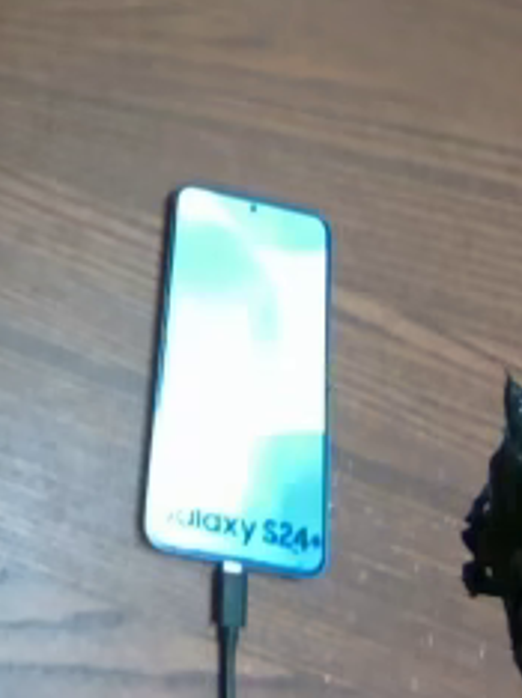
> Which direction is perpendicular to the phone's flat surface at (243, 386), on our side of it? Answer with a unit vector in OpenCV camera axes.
[0.40, -0.24, -0.88]
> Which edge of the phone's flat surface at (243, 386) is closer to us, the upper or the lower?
Lower
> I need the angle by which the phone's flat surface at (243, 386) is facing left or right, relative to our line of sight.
24 deg right
